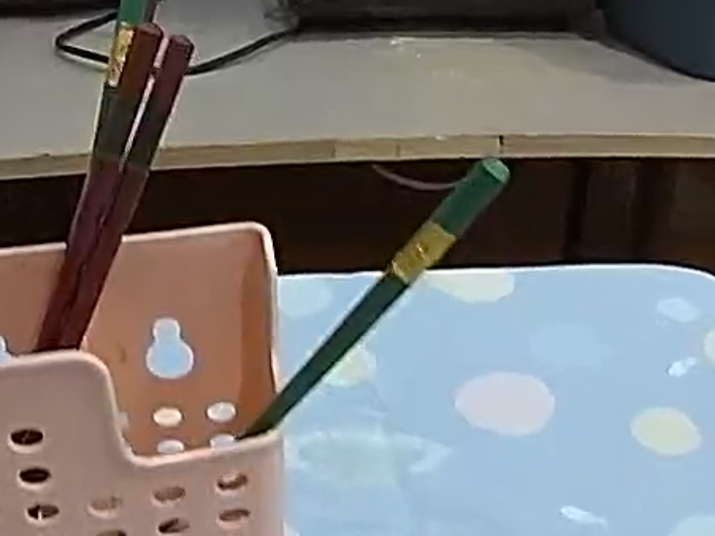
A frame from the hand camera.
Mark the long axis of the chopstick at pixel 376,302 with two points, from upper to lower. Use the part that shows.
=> 501,161 and 246,440
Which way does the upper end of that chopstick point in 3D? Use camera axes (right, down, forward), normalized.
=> (0.52, -0.60, -0.61)
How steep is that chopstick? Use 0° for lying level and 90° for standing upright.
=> 56°
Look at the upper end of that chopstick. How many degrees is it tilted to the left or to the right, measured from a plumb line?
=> 32° right
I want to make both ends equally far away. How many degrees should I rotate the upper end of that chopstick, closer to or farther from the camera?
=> Turn it 40° farther from the camera
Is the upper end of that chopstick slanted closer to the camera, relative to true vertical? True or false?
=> True
